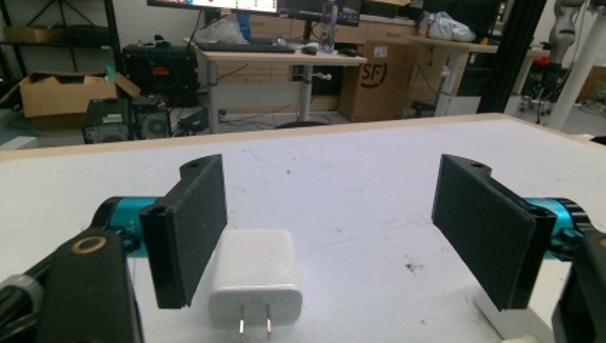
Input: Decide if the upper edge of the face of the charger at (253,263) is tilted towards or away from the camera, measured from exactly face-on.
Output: away
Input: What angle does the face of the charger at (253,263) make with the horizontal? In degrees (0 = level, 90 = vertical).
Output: 2 deg
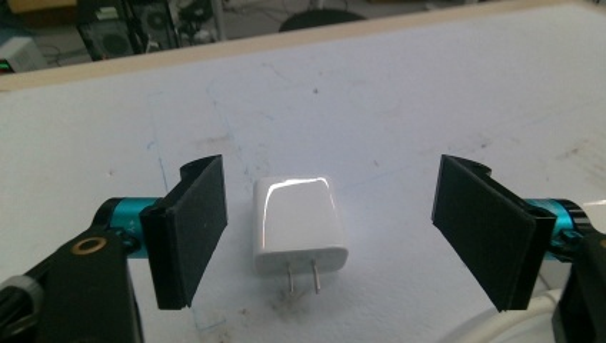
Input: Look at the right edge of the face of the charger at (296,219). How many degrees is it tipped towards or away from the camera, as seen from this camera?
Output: away by 2 deg
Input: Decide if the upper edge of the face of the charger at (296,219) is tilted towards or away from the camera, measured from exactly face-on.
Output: away
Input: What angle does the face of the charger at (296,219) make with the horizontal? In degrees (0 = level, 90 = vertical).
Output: 3 deg
